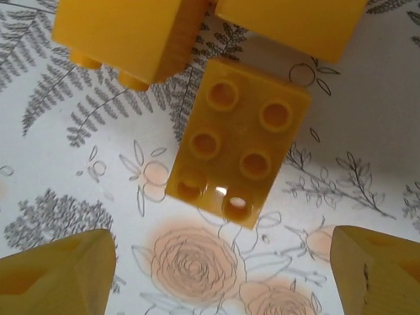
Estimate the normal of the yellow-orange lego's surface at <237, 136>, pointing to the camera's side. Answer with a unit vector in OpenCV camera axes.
[-0.22, 0.35, -0.91]
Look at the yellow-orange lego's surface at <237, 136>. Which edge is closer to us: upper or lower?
Upper
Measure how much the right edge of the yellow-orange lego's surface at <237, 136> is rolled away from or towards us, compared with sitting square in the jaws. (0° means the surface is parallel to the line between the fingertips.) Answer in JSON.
{"direction": "towards", "degrees": 11}
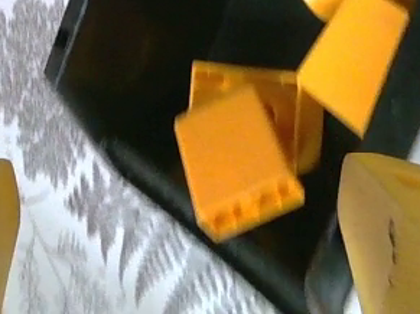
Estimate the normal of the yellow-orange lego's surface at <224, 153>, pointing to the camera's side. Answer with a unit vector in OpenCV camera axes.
[-0.36, -0.41, -0.84]
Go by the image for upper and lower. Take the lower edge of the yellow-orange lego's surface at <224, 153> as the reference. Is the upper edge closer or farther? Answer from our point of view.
Farther
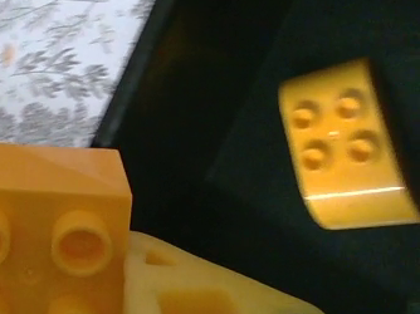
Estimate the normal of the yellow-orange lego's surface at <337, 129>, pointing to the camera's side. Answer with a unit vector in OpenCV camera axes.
[-0.48, -0.14, -0.87]
